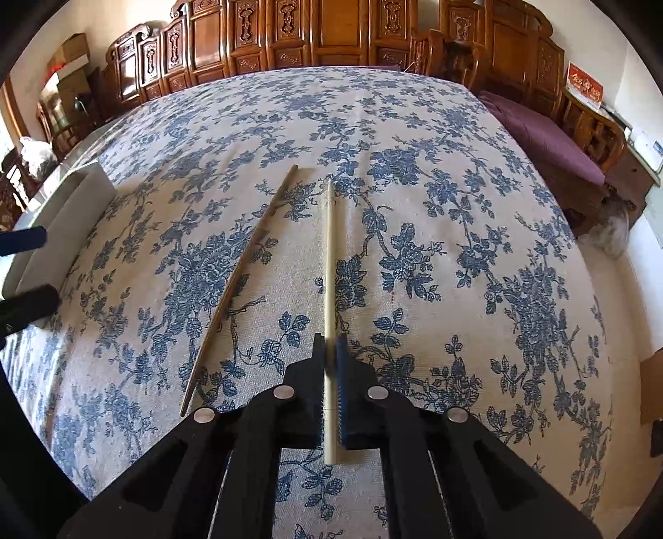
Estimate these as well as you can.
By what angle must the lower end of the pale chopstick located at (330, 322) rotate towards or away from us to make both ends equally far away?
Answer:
Turn it 32° away from us
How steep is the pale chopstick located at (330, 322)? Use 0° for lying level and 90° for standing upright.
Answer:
1°
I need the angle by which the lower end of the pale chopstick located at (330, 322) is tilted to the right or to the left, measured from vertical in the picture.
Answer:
0°
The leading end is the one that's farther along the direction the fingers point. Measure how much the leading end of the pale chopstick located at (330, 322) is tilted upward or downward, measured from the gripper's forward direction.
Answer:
43° up
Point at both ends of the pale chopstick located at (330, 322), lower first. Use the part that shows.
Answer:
(331, 464) and (330, 180)
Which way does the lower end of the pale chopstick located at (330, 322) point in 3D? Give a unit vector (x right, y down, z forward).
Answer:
[0.01, 0.82, -0.57]
